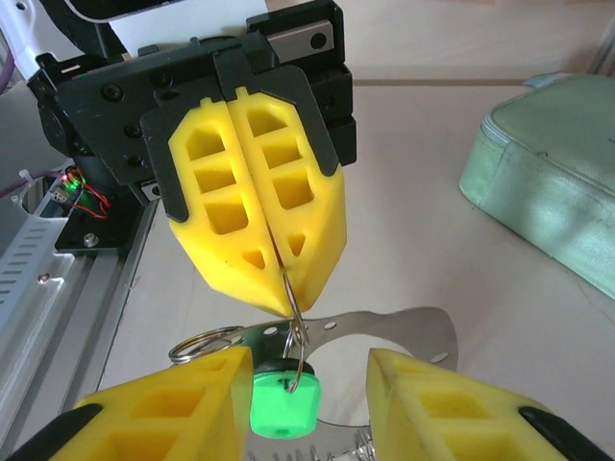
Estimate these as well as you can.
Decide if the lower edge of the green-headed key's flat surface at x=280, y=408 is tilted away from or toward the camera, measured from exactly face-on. away
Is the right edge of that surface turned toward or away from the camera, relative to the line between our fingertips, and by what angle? away by 8°
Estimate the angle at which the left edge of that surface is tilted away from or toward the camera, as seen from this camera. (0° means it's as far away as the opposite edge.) toward by 6°
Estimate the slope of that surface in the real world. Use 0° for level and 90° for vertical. 60°
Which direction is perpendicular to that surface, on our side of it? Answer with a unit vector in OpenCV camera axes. [0.14, 0.26, -0.96]
